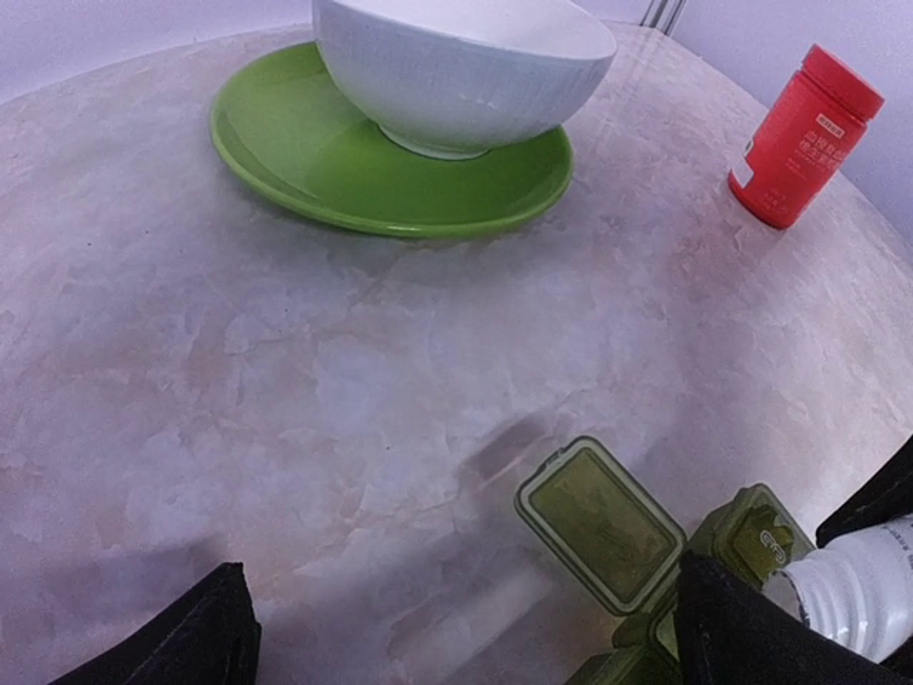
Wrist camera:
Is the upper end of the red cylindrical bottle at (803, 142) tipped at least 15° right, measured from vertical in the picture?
yep
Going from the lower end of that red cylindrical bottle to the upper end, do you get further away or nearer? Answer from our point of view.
nearer
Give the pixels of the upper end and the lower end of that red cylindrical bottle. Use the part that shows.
(850, 68) and (754, 214)
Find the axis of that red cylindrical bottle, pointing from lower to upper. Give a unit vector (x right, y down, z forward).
x=0.23, y=-0.60, z=-0.77
